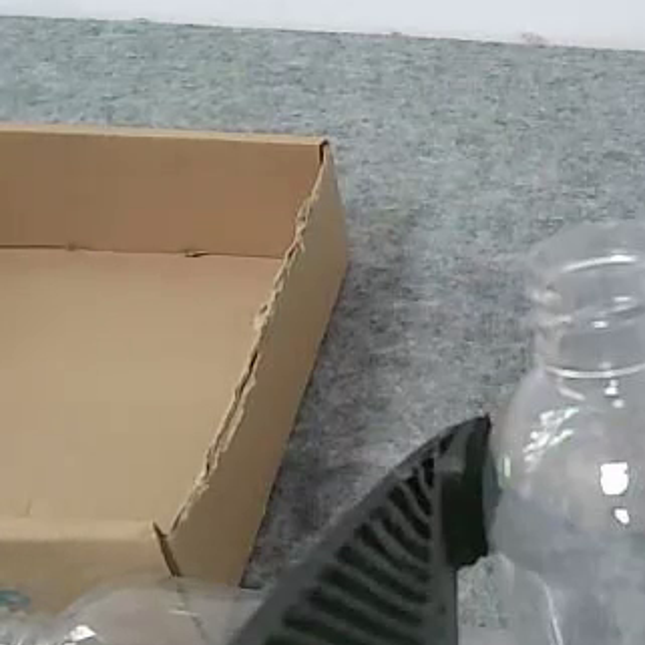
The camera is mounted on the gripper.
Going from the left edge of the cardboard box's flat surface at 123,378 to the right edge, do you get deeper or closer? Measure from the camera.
Closer.
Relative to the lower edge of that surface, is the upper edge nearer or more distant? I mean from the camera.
More distant.
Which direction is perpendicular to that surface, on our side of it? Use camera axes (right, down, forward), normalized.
x=-0.18, y=-0.68, z=-0.71
